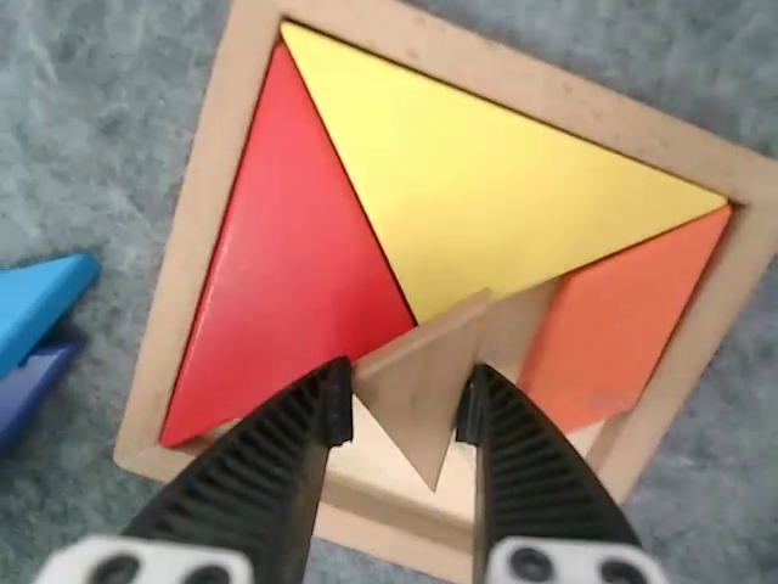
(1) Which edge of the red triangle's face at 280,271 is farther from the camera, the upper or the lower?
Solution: the lower edge
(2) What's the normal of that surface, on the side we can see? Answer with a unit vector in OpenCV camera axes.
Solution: (-0.04, 0.35, -0.94)
